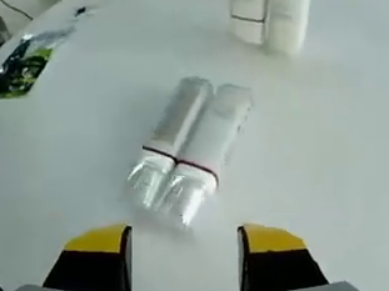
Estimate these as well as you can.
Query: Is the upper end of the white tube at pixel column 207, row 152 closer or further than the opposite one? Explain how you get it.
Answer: Ends: upper column 241, row 86; lower column 170, row 217
Axis, lower to upper (right, down, forward): [0.45, -0.78, 0.44]
Result: Further.
